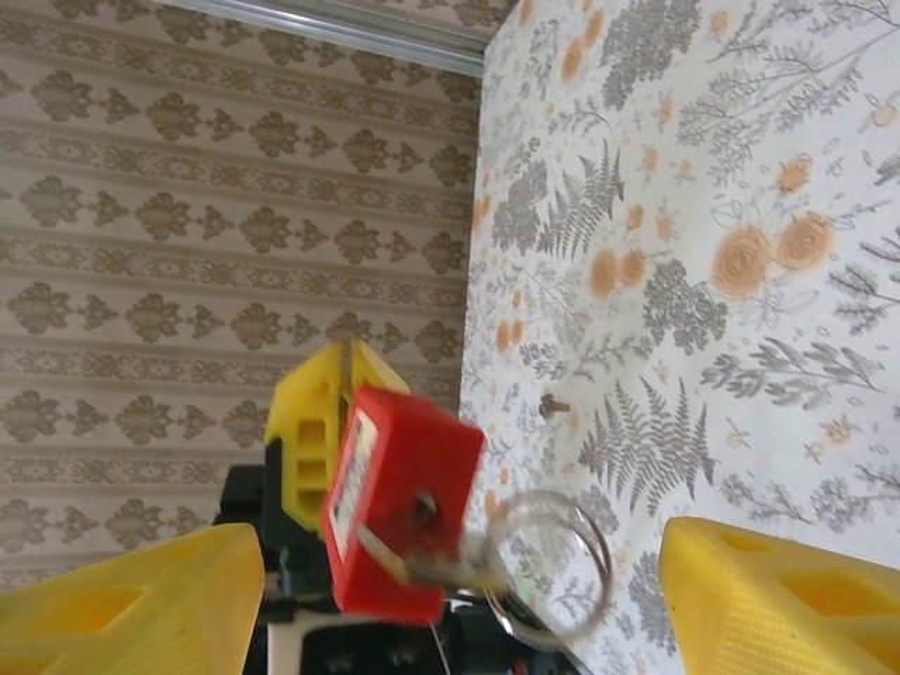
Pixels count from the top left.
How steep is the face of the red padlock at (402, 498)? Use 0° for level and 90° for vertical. 80°
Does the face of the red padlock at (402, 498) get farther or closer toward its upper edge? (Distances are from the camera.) closer
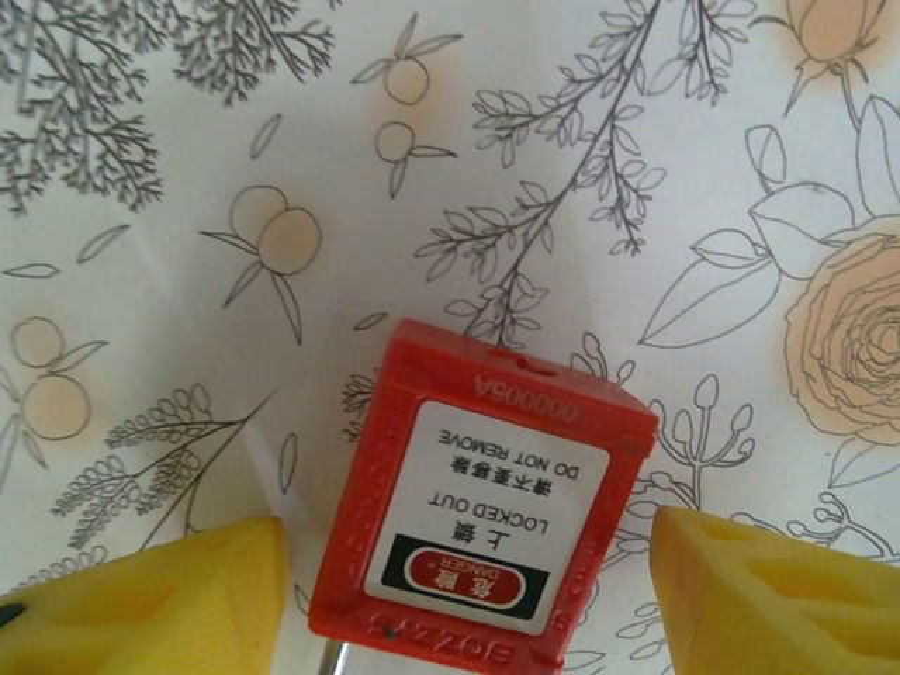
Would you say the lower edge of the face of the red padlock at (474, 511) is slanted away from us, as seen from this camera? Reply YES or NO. YES
